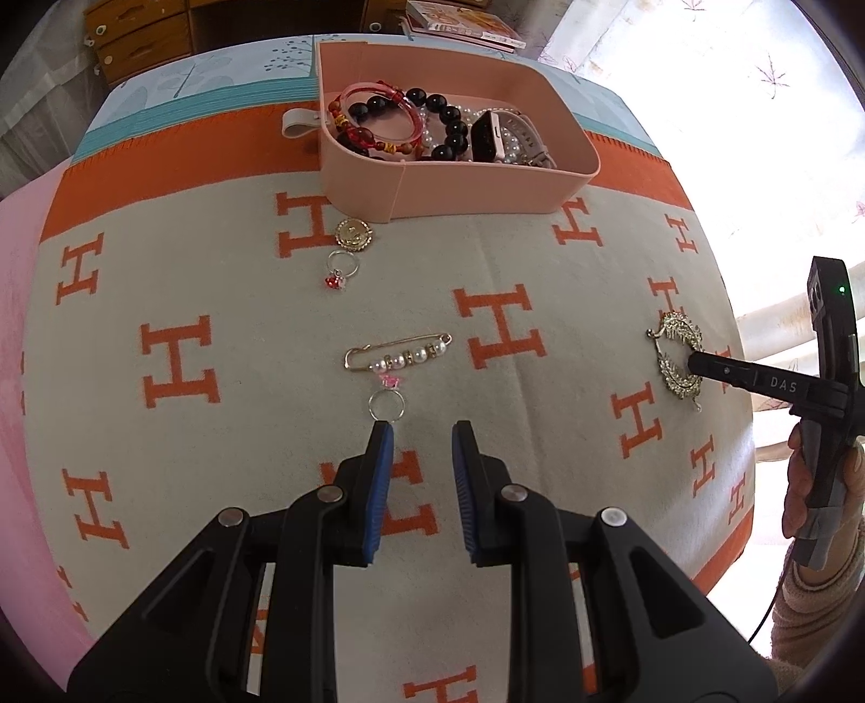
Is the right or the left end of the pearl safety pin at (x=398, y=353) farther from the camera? right
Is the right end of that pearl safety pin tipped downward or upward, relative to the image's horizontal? up
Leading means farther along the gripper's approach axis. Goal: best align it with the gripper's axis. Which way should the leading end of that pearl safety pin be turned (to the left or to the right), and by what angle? turn it left by 72 degrees
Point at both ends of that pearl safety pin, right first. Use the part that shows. (x=452, y=340) and (x=344, y=366)
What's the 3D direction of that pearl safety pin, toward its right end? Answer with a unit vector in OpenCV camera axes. x=0.93, y=-0.23, z=0.27
